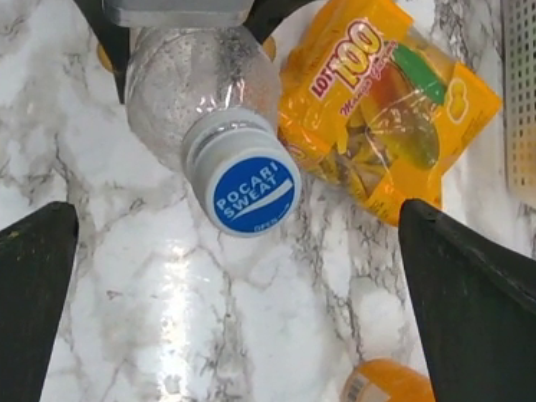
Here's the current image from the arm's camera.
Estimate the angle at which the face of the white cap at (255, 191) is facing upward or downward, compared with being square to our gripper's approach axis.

up by 25 degrees

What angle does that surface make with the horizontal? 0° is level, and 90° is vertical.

27 degrees

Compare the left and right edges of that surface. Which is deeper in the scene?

right

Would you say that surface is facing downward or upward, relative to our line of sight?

down

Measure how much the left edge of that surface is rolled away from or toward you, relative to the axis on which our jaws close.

toward by 14 degrees

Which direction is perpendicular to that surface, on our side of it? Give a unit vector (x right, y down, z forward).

(0.26, 0.49, -0.83)

